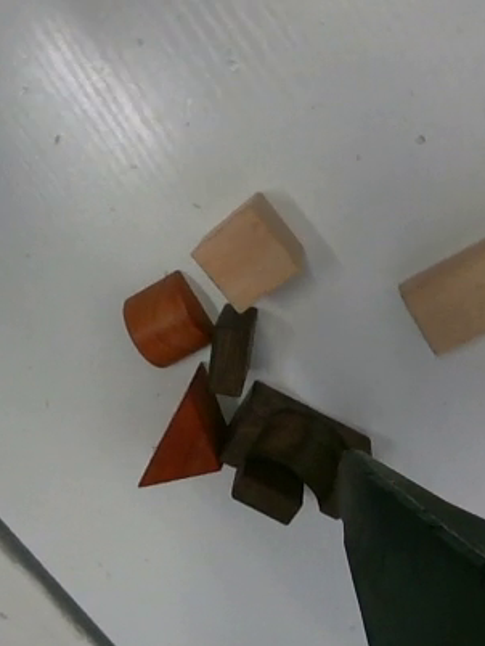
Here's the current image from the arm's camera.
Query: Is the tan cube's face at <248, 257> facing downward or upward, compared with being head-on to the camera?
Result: Down.
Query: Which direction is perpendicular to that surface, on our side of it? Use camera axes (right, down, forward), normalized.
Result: x=-0.11, y=0.34, z=-0.93
